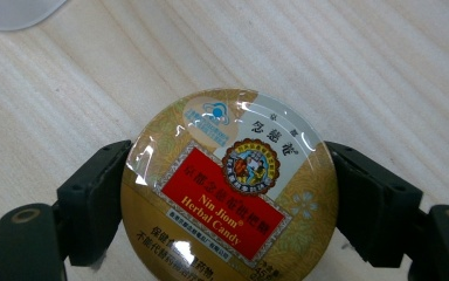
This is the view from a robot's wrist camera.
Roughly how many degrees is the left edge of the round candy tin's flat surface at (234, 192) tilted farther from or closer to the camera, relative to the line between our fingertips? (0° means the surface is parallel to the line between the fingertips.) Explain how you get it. Normal (right, down, forward): (0.07, 0.00, -1.00)
Line between the fingertips: (1.00, 0.01, 0.09)
Result: Farther by 1 degree.
